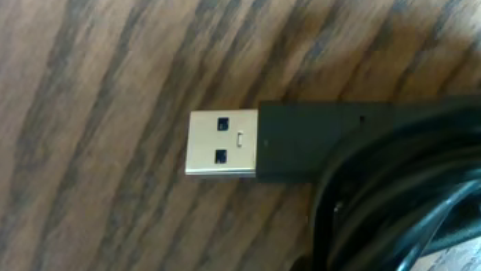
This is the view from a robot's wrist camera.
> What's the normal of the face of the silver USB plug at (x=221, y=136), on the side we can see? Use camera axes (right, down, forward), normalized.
[-0.36, -0.07, -0.93]
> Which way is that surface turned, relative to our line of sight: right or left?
left
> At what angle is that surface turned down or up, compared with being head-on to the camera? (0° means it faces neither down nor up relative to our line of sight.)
4° up
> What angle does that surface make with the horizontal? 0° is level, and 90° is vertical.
24°
